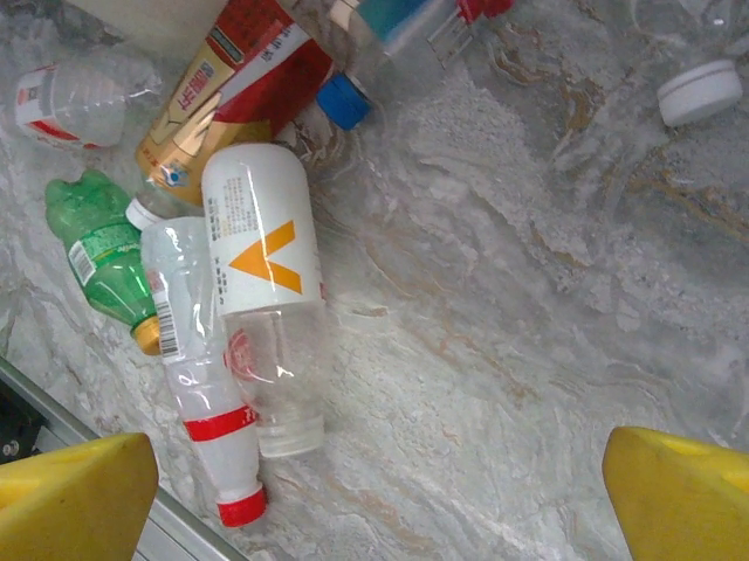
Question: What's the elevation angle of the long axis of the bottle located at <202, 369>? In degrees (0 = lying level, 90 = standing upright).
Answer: 12 degrees

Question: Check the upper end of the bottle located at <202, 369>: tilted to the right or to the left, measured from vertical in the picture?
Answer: left

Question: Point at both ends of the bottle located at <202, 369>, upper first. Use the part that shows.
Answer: <164, 220> and <244, 525>

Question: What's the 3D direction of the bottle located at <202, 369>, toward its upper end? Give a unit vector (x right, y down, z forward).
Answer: [-0.23, -0.97, -0.04]

